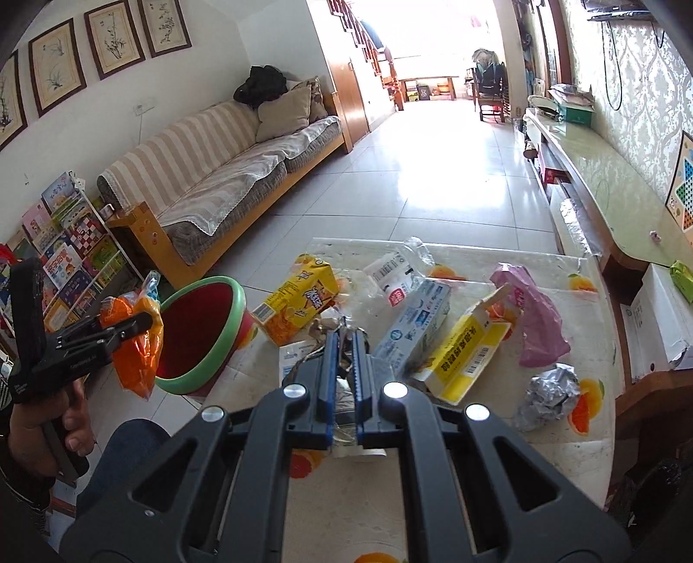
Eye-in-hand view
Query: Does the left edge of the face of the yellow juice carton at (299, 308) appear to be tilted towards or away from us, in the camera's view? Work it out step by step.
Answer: Normal (right, down, forward): [0.72, 0.33, -0.61]
Result: Towards.
